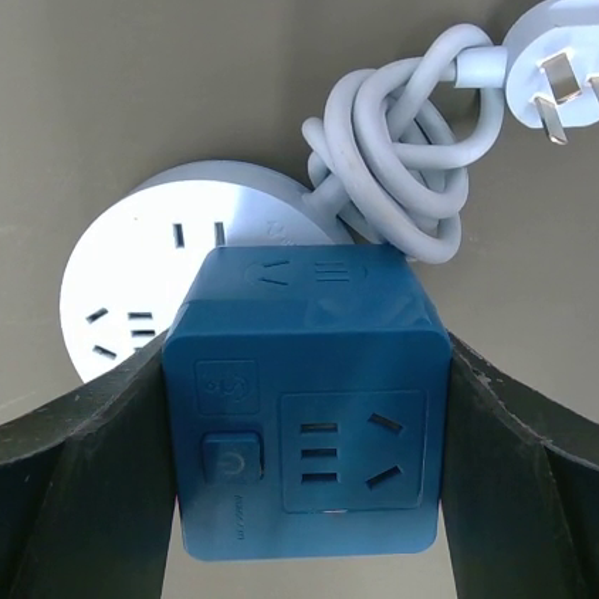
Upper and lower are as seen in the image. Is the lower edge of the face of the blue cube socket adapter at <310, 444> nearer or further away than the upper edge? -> further away
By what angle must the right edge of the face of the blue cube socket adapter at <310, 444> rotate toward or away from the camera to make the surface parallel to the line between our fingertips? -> turn it toward the camera by 2 degrees
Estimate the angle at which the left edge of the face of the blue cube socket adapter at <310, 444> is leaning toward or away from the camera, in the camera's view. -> toward by 1 degree
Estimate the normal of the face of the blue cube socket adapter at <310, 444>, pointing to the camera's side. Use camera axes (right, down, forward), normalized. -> x=0.00, y=0.32, z=-0.95
